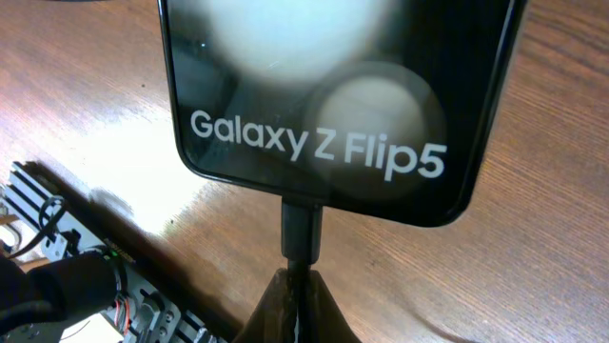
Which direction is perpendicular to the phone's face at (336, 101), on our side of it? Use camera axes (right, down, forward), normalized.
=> x=-0.33, y=0.35, z=-0.88
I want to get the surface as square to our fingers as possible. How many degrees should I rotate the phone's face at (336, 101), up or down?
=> Turn it down by 3 degrees.
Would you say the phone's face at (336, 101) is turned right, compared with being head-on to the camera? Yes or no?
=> No.
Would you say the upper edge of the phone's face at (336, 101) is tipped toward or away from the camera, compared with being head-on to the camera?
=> Toward.
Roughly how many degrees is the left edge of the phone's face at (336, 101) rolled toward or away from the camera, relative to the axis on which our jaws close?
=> Away by 19 degrees.
